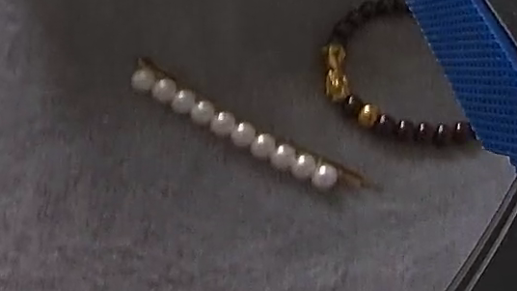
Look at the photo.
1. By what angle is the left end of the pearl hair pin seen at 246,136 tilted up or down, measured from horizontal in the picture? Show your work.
Ends: left 131,69; right 365,194
Result: 28 deg up.
